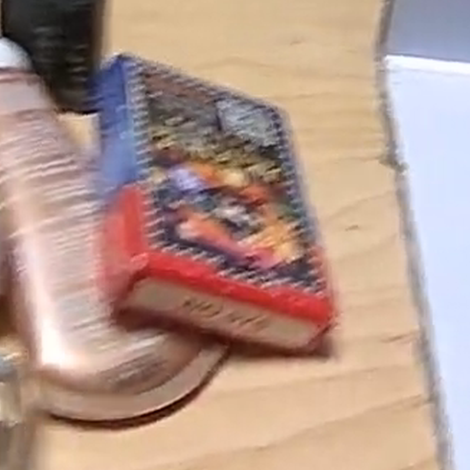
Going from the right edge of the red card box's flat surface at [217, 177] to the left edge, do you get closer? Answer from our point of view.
yep
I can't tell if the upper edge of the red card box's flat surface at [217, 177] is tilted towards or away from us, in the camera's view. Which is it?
away from us
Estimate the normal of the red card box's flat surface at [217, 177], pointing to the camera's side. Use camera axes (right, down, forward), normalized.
[0.48, -0.68, -0.56]
